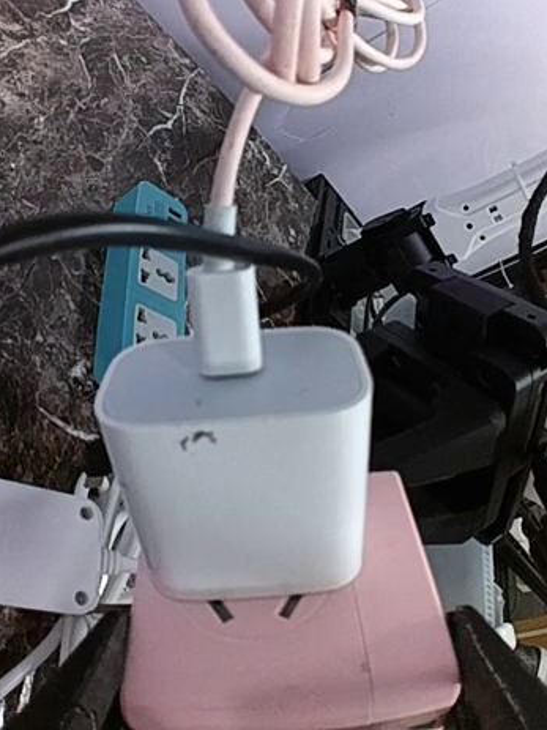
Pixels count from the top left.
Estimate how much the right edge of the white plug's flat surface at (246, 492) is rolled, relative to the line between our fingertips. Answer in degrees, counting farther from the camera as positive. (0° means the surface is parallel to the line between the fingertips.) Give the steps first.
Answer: Normal (right, down, forward): (0.11, 0.45, -0.89)
Line between the fingertips: (1.00, -0.02, -0.04)
Result: 8
